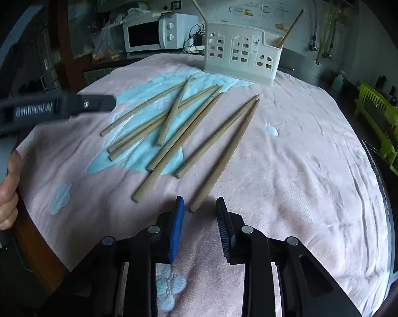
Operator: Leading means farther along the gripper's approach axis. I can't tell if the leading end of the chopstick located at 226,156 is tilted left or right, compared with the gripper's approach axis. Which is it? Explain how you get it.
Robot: Ends: upper 259,99; lower 191,212
Axis, lower to upper (right, down, forward): (0.50, -0.65, 0.57)
Fingers: (-0.01, -0.23, 0.97)
Result: right
